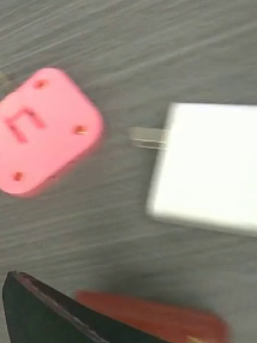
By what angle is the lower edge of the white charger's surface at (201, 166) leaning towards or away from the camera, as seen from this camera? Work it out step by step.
Normal (right, down, forward): [-0.11, -0.22, -0.97]
Result: Towards by 13 degrees
